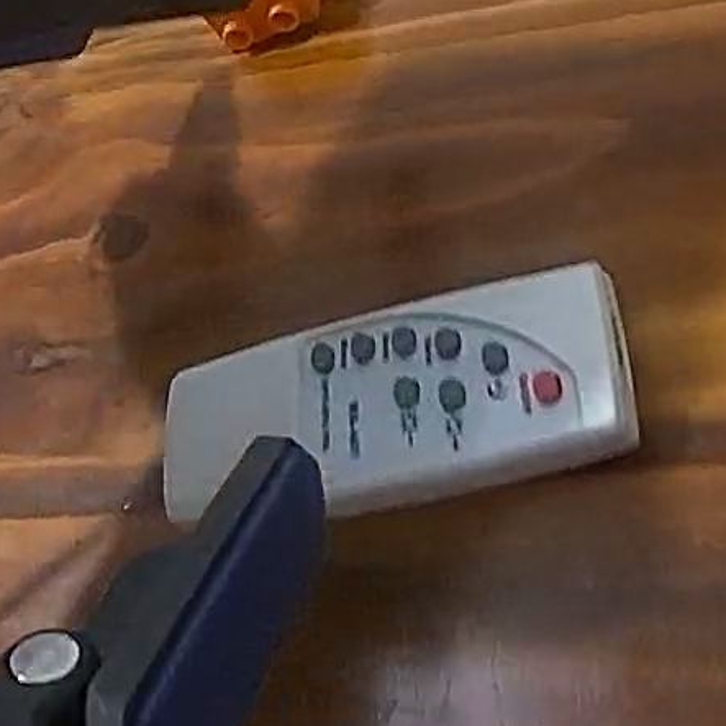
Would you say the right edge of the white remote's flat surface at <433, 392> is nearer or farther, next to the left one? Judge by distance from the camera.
nearer
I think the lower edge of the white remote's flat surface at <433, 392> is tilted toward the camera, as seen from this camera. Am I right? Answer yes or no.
yes
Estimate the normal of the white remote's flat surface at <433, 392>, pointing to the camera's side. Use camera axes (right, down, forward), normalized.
(-0.48, -0.36, -0.80)
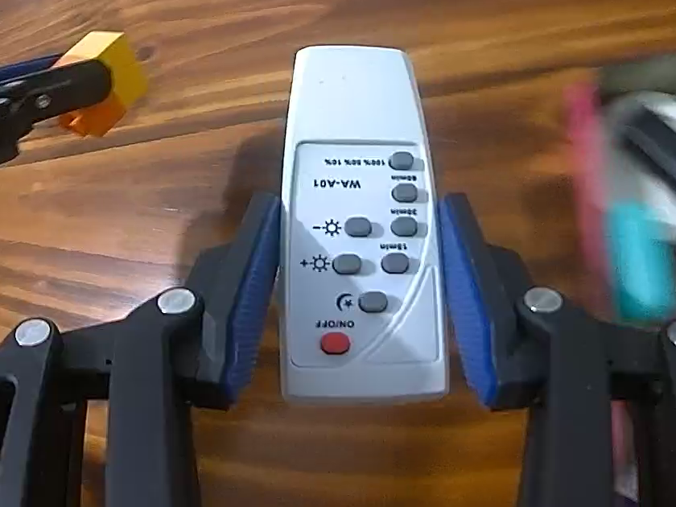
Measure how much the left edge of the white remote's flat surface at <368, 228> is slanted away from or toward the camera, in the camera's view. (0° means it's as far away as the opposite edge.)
0 degrees
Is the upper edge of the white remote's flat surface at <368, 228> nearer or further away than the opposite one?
further away
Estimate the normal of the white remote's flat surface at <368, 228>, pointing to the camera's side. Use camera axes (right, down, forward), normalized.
(-0.06, -0.35, -0.94)
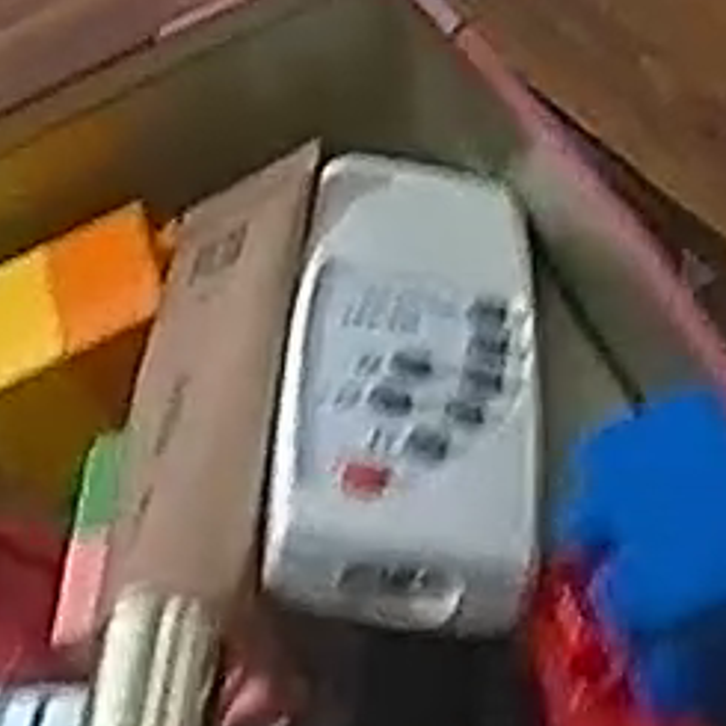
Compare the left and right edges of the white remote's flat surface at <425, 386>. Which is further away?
the right edge
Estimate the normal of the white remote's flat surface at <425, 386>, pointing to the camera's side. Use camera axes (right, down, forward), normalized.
(0.14, -0.78, -0.61)
